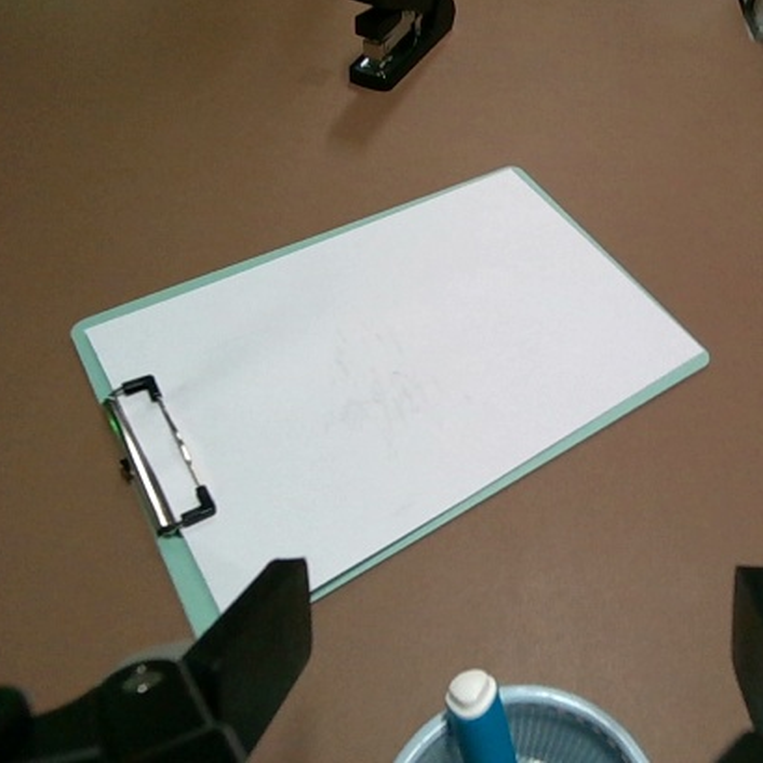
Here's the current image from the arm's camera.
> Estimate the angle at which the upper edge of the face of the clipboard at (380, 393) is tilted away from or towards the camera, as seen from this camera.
36° away
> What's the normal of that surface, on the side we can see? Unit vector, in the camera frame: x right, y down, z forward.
(-0.08, -0.59, -0.80)
